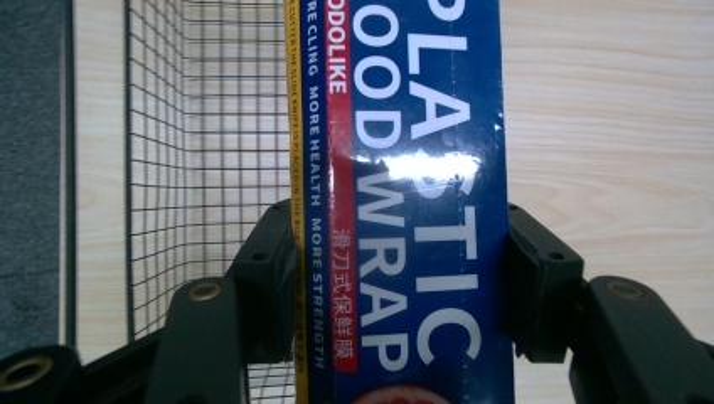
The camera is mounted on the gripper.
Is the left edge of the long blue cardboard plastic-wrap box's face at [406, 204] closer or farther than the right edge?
closer

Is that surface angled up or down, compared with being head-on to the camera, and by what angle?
4 degrees up

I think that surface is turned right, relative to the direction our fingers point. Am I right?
yes

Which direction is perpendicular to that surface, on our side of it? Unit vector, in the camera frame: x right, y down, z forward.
[0.14, -0.07, -0.99]

